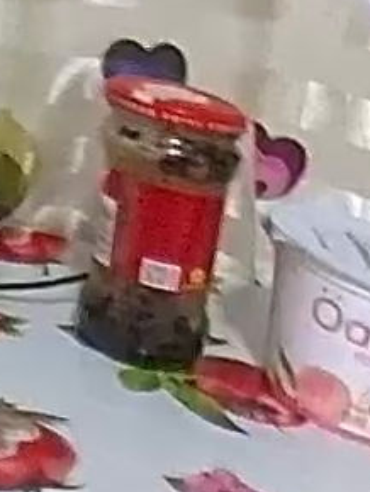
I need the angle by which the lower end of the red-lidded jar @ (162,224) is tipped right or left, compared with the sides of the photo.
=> left by 7 degrees
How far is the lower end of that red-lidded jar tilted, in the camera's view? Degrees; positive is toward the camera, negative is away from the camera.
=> -17
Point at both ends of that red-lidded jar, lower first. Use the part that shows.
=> (141,366) and (176,82)
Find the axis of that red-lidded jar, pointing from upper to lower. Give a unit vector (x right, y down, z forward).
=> [-0.19, 0.93, 0.31]
